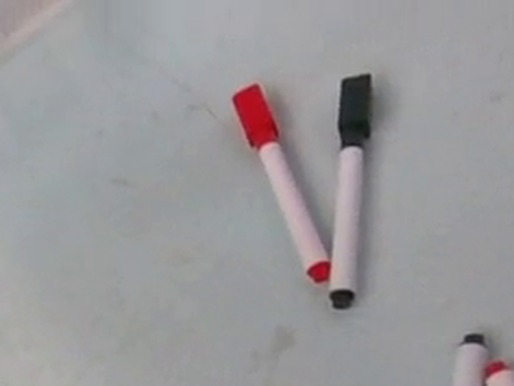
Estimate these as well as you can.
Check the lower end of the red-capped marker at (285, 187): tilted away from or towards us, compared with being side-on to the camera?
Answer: towards us
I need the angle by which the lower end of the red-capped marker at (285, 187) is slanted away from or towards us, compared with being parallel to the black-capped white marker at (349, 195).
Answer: 2 degrees towards us
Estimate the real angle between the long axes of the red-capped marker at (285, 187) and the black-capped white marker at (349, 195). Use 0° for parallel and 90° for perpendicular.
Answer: 22 degrees
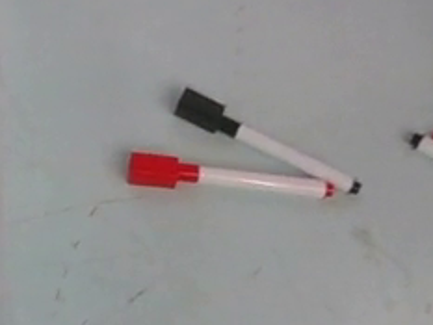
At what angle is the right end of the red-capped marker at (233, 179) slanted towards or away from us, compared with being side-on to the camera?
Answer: 12 degrees away from us
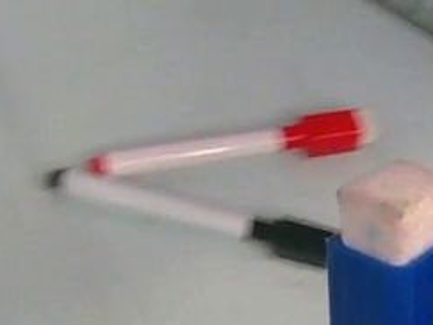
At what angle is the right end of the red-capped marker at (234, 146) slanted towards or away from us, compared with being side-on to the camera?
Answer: 11 degrees away from us
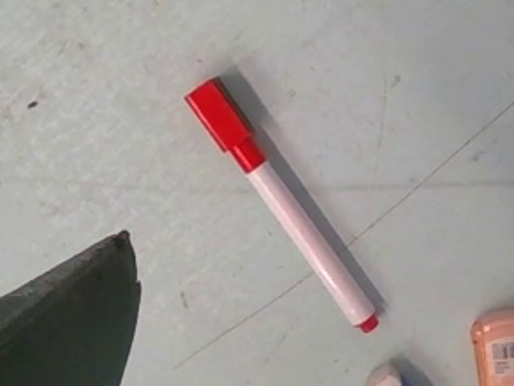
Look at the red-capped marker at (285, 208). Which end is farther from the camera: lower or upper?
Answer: the lower end
